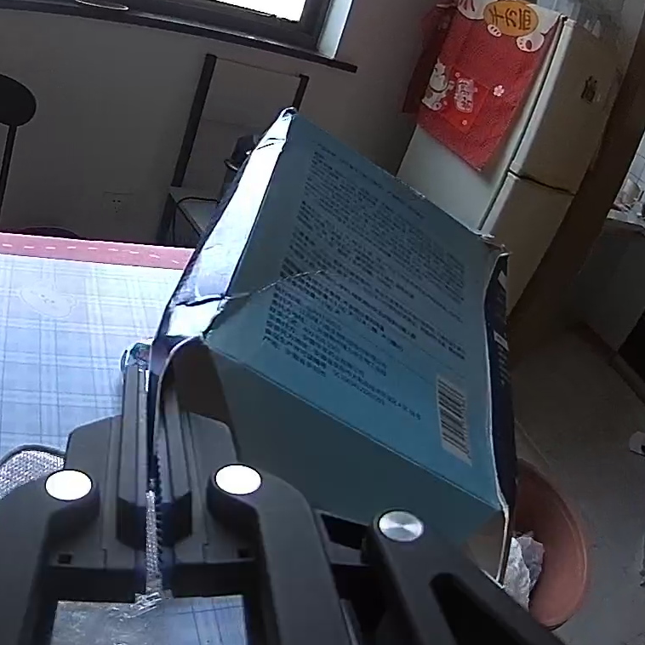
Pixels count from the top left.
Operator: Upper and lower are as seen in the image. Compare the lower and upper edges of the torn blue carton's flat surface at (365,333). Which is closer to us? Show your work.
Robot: Normal (right, down, forward): (0.61, -0.49, -0.62)
Result: the lower edge
